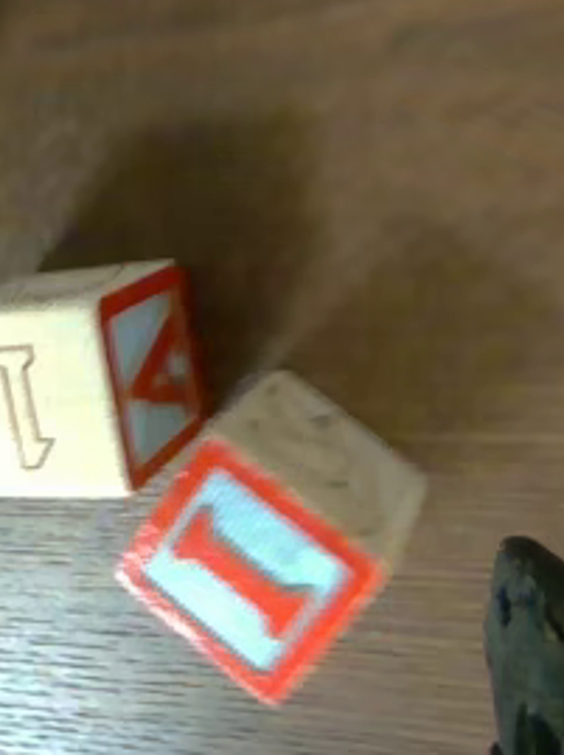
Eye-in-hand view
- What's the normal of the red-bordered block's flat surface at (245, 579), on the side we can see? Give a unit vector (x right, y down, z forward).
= (-0.26, 0.26, -0.93)
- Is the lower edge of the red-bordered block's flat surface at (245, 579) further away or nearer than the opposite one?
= Further away
